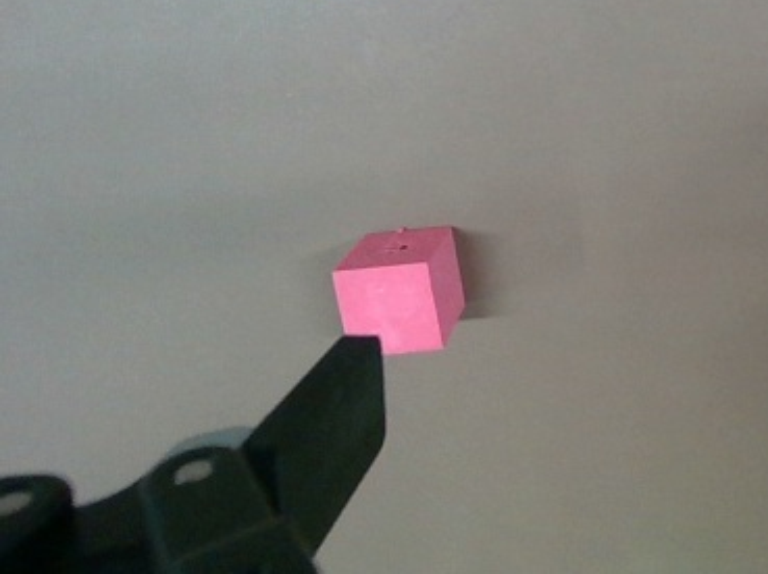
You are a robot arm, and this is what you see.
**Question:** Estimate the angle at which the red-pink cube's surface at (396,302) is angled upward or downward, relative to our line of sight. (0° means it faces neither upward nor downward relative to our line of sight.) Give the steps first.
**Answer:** Normal (right, down, forward): x=-0.31, y=0.42, z=-0.85
Result: 27° downward

